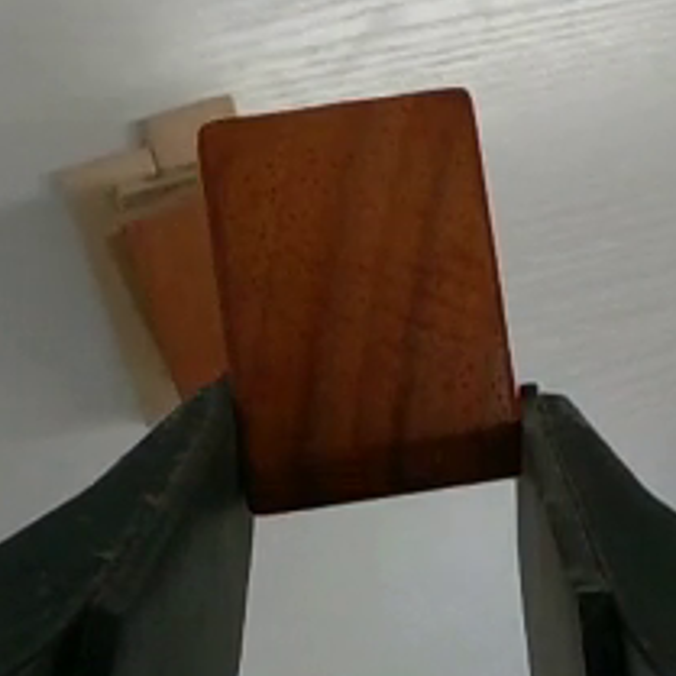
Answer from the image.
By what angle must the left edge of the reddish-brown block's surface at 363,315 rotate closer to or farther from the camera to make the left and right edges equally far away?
Turn it 4° farther from the camera.

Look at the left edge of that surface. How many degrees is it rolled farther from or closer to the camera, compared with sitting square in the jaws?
8° closer.

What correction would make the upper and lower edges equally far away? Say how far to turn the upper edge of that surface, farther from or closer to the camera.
Turn it 2° closer to the camera.

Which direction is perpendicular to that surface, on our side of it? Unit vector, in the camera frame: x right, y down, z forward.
(0.05, -0.01, -1.00)

